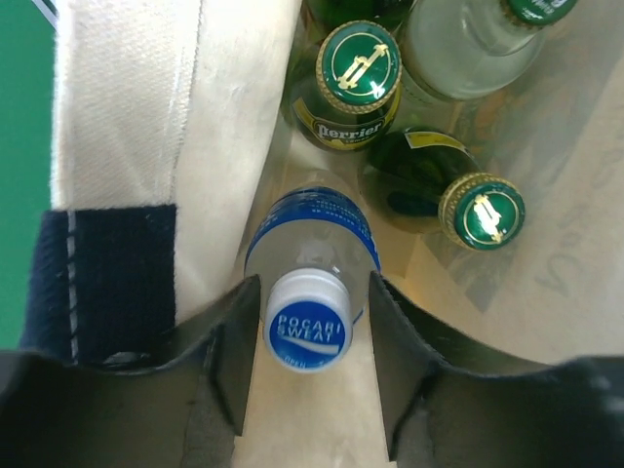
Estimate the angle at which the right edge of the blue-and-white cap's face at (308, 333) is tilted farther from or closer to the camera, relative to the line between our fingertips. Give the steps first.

Normal (right, down, forward): x=-0.04, y=0.20, z=-0.98
Line between the fingertips: x=1.00, y=-0.01, z=-0.02
Result: closer by 1°

